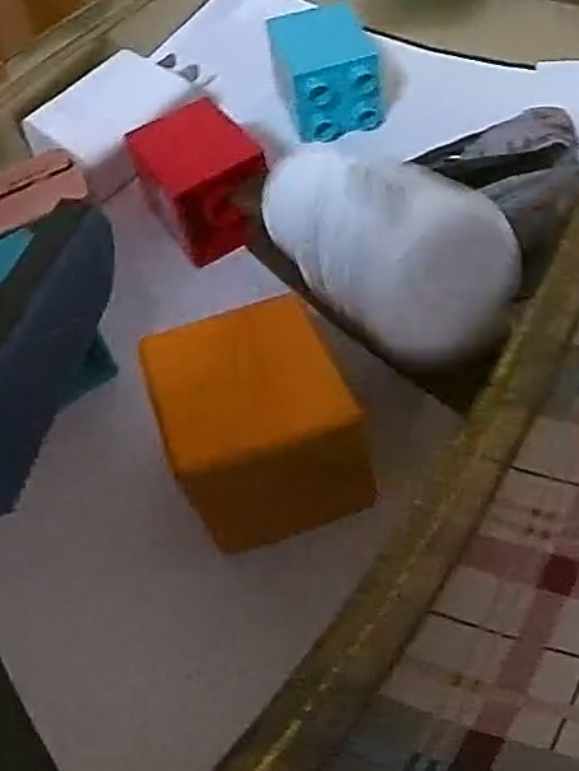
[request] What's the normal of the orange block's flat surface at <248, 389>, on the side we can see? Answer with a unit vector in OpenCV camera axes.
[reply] (-0.16, -0.57, -0.81)
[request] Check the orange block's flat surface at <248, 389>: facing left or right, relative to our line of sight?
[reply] left
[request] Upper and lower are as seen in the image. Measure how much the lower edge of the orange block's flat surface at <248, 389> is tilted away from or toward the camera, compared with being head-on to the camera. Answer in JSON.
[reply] {"direction": "toward", "degrees": 35}
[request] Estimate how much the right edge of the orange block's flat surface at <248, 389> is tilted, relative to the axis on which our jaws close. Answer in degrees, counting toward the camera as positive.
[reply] 6
